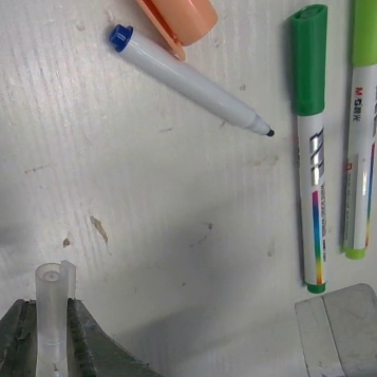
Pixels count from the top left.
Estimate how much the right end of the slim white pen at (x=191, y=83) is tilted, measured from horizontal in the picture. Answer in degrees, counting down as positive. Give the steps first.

Ends: right (x=272, y=135); left (x=111, y=33)
Result: 32

